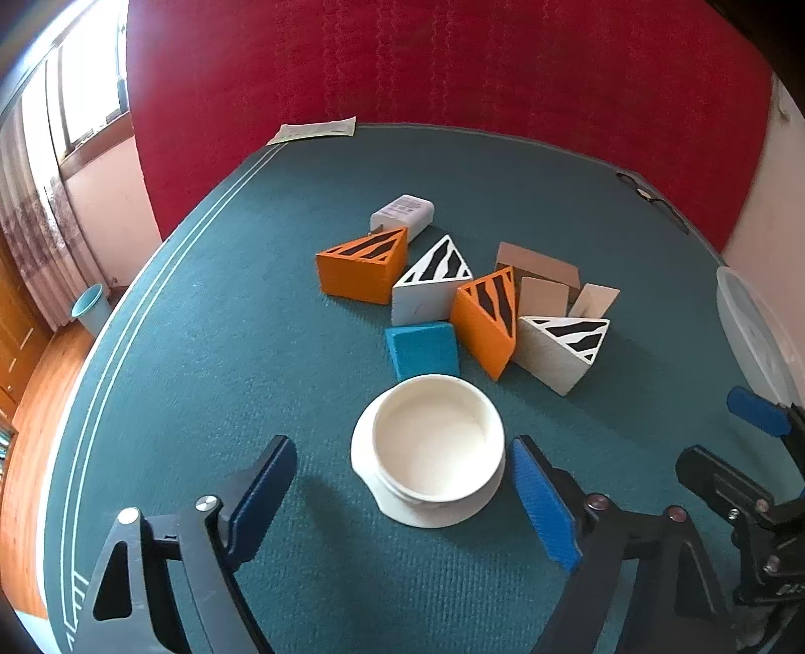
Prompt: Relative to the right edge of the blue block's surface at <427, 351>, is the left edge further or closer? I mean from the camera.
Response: Closer.

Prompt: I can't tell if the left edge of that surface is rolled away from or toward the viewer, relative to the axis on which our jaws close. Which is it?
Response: Toward.

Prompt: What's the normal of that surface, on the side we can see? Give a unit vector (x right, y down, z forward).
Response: x=0.16, y=0.03, z=-0.99

